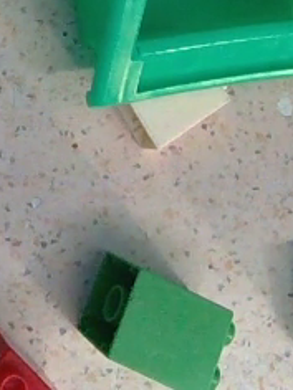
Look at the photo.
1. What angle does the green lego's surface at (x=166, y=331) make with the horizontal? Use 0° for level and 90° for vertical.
0°
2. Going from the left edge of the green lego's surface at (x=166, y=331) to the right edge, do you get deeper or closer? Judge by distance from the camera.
deeper
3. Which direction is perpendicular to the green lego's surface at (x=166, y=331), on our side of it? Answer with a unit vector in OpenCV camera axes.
x=0.40, y=0.09, z=-0.91
